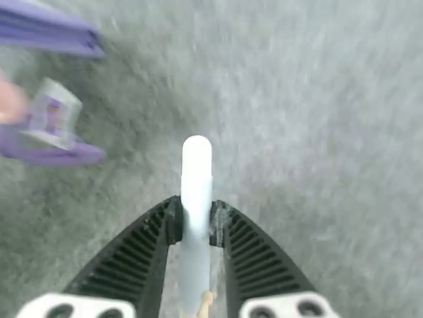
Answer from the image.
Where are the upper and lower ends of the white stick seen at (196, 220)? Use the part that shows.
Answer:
(198, 135) and (193, 316)
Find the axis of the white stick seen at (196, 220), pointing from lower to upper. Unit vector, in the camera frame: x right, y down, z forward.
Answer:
[0.03, -0.99, -0.15]
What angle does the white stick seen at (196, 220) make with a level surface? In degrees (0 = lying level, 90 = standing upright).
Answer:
20 degrees
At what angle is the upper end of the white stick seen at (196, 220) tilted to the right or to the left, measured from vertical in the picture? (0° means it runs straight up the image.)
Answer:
To the right by 2 degrees
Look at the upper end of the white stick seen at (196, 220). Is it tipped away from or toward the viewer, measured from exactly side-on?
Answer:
Toward the viewer
